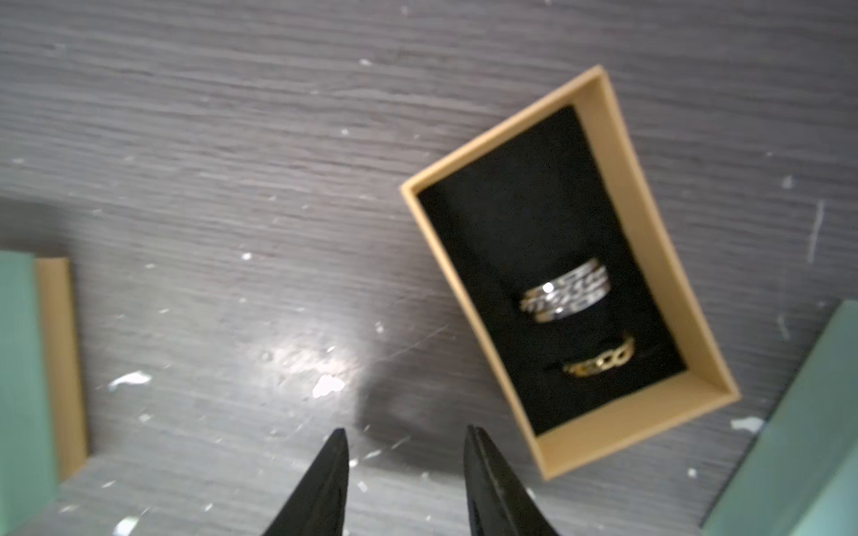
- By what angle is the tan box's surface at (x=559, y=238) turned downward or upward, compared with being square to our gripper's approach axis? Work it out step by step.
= Normal (right, down, forward): [-0.05, 0.14, -0.99]
Fingers: [-0.03, -0.44, 0.90]
Result: 18 degrees upward.
